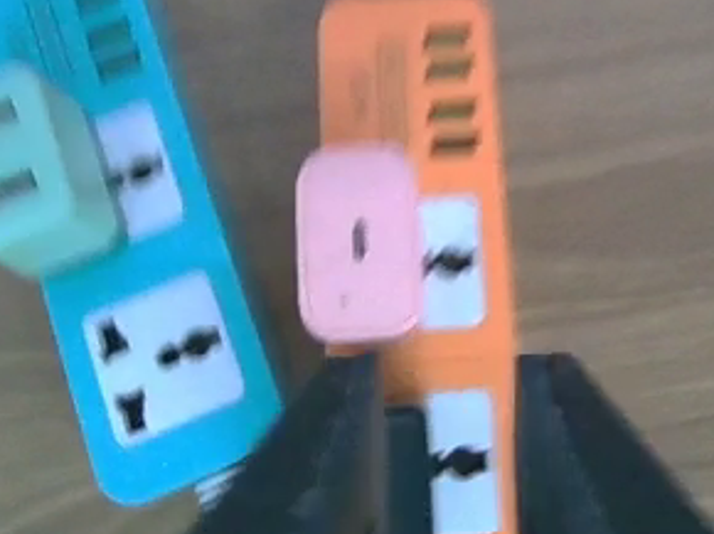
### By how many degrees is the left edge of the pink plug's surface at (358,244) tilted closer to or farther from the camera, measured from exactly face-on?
4° farther from the camera

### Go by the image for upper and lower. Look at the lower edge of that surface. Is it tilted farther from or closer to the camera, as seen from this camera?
Closer to the camera

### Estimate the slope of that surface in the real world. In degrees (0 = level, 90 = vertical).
1°

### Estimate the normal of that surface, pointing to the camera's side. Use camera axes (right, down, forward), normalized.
[-0.07, -0.12, -0.99]

